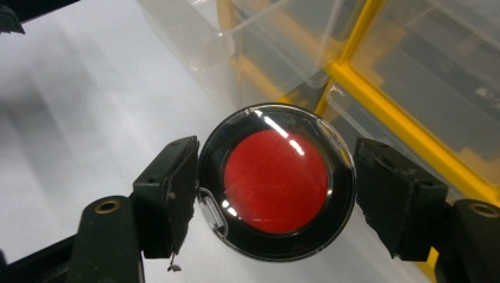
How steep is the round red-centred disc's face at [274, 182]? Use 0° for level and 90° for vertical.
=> 5 deg
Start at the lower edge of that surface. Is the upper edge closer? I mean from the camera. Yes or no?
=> no
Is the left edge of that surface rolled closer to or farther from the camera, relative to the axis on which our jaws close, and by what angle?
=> farther from the camera by 2 deg
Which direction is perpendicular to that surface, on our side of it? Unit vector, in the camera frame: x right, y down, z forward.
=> (-0.03, -0.32, -0.95)
